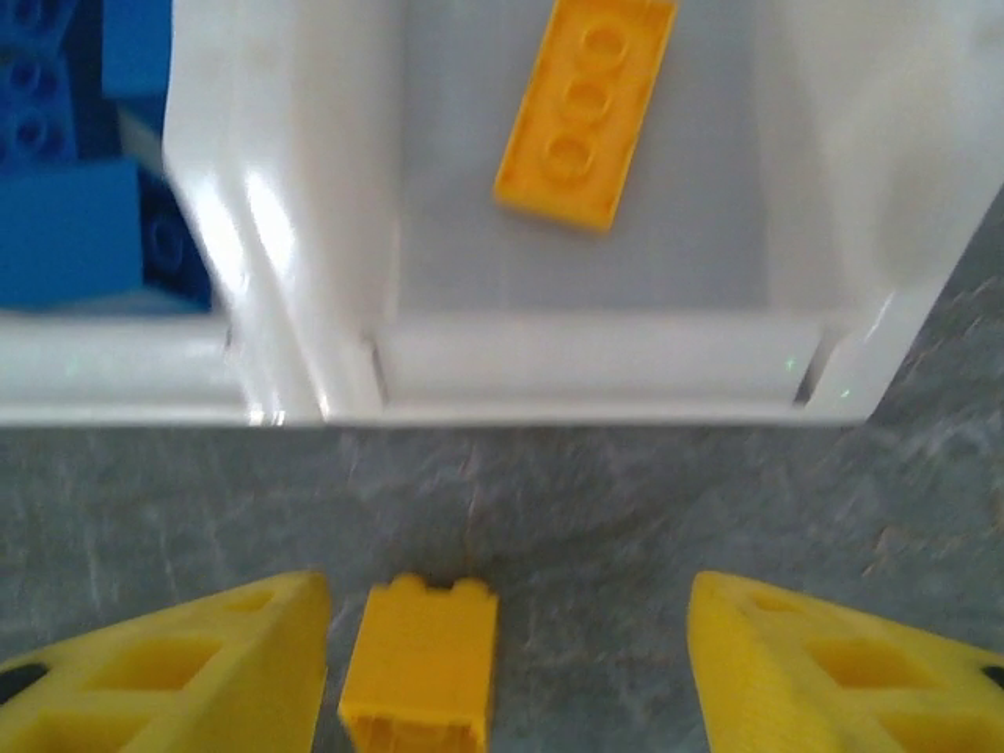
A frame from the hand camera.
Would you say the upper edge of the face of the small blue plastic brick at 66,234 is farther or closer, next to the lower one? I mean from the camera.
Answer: Farther
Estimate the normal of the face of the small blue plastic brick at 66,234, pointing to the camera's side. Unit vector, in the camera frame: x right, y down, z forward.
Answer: (-0.05, -0.08, -1.00)
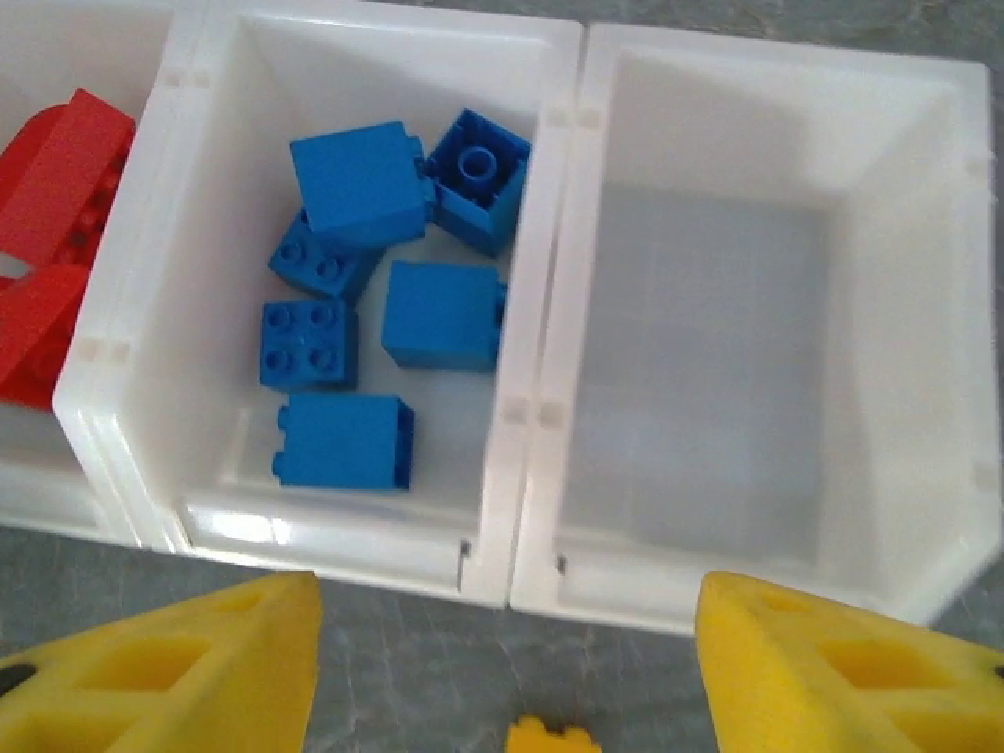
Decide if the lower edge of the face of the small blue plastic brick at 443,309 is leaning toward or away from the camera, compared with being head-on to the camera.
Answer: Toward the camera
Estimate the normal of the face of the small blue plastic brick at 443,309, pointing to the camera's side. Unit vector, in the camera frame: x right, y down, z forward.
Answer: (-0.03, -0.20, -0.98)
